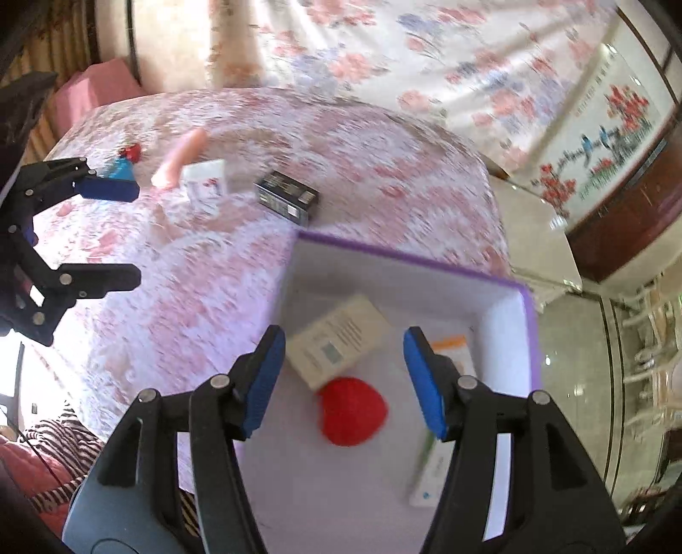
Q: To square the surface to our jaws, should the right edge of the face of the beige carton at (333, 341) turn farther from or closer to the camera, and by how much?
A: turn it closer to the camera by 9 deg
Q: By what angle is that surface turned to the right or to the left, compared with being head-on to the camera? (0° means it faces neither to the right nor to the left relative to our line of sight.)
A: right by 7 deg
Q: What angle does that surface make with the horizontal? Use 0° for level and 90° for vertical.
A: 1 deg
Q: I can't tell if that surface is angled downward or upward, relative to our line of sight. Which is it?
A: up
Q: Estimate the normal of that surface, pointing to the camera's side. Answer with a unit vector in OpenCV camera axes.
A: x=0.14, y=-0.46, z=-0.87
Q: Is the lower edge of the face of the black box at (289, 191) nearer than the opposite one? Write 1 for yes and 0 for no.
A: 1
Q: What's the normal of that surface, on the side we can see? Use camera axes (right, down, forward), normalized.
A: x=0.13, y=-0.39, z=-0.91
